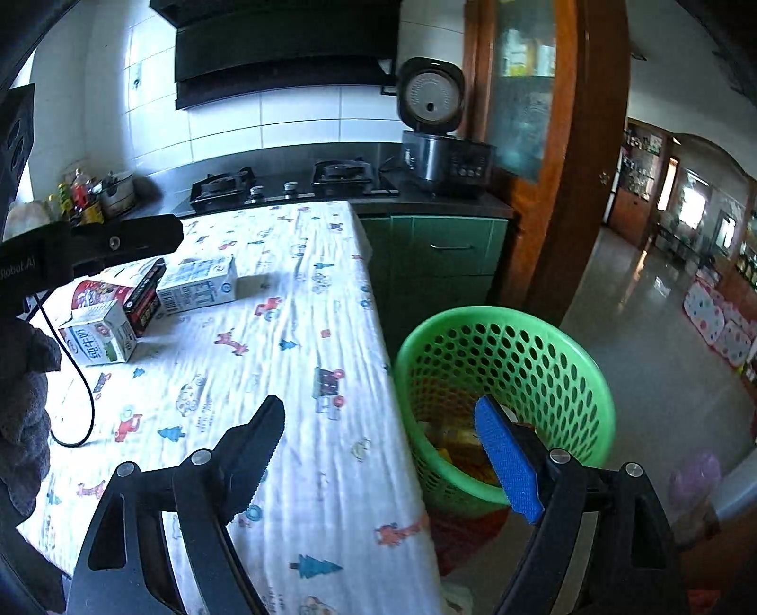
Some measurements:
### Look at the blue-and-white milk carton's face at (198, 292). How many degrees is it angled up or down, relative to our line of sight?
31° down

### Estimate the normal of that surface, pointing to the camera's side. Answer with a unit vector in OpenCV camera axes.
(0.34, 0.56, -0.75)

